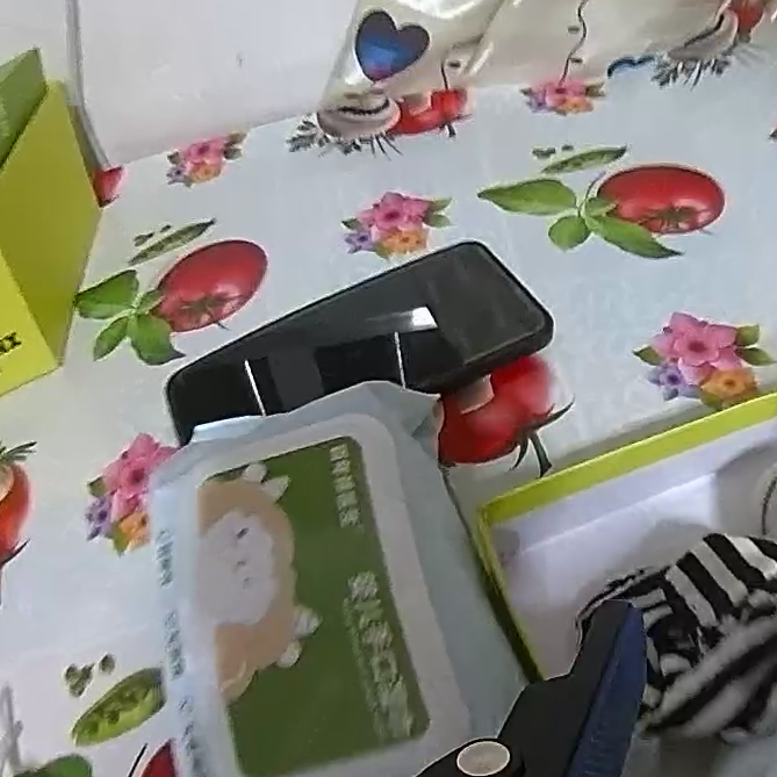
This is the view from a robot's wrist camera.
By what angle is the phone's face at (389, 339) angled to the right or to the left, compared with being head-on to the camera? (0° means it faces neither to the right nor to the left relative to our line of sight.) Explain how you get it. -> Normal (right, down, forward): (-0.16, -0.66, -0.73)
Result: 12 degrees left
